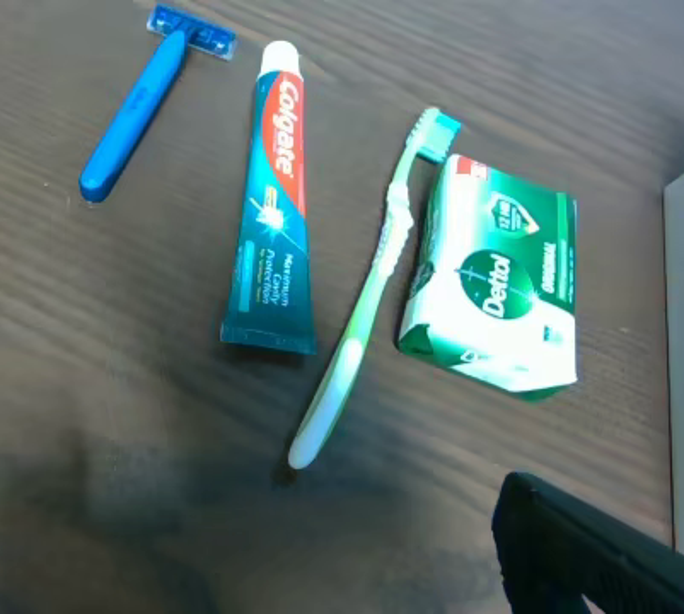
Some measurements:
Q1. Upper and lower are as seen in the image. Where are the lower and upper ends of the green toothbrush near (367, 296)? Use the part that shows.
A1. (307, 474) and (430, 106)

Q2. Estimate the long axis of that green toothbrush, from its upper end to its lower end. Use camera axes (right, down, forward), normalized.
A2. [-0.27, 0.78, -0.57]

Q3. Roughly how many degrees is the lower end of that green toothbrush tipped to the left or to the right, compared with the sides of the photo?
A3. To the left by 18°

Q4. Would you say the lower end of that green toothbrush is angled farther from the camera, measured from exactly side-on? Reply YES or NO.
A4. NO

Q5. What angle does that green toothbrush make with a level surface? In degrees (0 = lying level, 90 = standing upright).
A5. 1°

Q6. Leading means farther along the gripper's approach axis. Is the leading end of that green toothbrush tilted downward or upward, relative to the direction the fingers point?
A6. Upward

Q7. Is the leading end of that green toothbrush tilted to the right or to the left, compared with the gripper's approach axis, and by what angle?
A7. To the right by 26°

